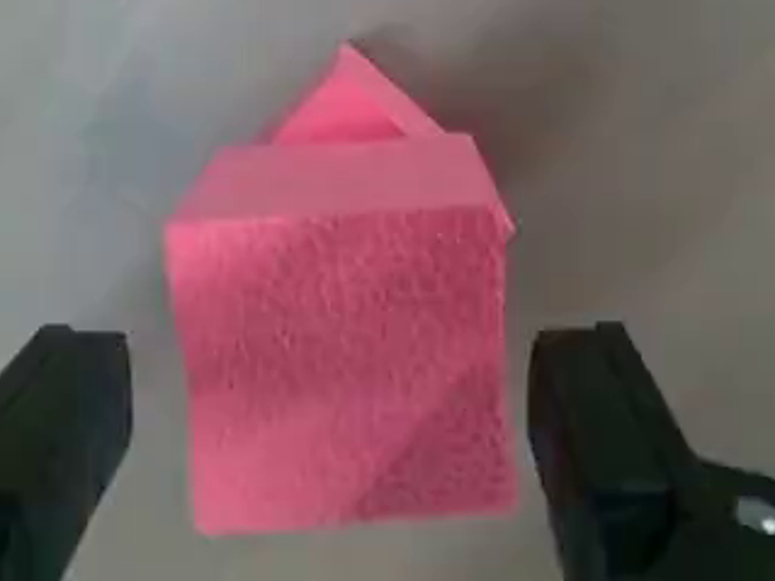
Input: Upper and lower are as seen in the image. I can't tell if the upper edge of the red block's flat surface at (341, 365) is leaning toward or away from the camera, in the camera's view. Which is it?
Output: Toward the camera.
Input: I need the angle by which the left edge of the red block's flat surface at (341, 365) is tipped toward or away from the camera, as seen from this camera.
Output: 3° away from the camera.
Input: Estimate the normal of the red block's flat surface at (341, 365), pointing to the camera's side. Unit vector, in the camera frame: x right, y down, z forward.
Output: (0.00, 0.35, -0.94)
